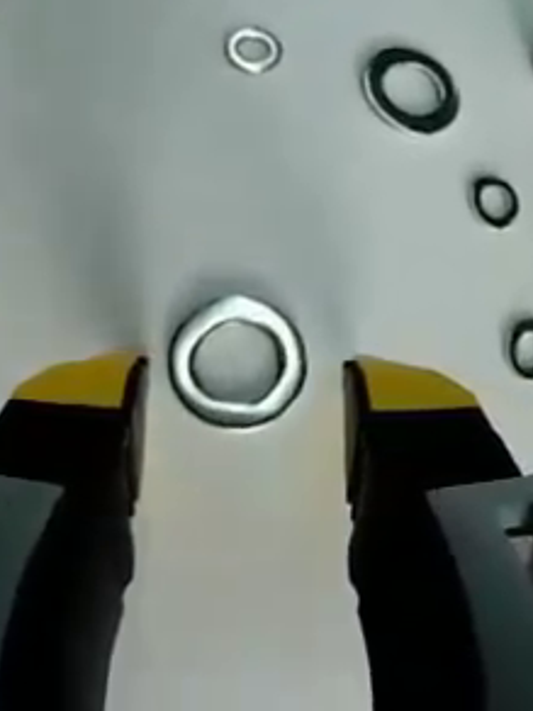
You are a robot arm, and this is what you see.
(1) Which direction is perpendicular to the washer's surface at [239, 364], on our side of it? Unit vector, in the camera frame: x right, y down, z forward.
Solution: (0.12, -0.09, -0.99)
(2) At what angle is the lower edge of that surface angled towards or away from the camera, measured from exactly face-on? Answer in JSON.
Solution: {"direction": "towards", "degrees": 4}
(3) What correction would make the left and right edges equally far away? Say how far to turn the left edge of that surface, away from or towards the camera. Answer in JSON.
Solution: {"turn": "away", "degrees": 4}
